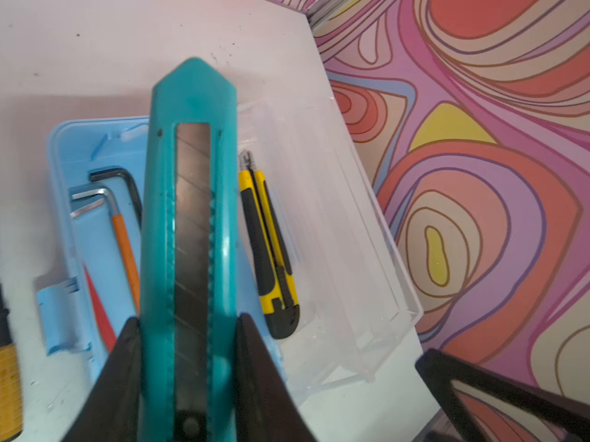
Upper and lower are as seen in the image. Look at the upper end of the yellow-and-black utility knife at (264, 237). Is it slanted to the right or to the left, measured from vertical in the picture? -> to the left
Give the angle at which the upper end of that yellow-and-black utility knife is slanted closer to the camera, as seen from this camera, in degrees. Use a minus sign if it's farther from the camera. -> -6
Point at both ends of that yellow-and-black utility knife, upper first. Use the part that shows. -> (244, 150) and (288, 337)
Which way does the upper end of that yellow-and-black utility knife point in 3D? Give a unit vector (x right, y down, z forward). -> [-0.25, -0.96, 0.13]
